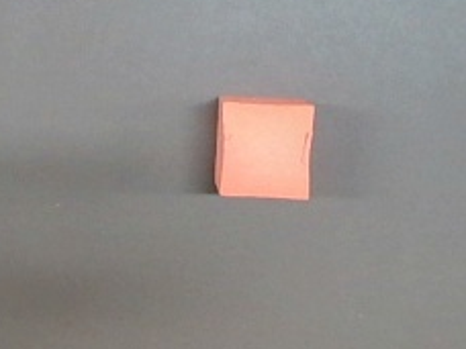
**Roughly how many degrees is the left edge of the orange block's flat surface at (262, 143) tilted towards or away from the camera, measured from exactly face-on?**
2 degrees away from the camera

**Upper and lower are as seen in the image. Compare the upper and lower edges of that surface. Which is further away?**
The lower edge

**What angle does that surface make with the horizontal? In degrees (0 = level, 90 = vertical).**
11 degrees

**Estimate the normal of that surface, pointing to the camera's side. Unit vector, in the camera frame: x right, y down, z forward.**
[-0.07, 0.32, -0.95]

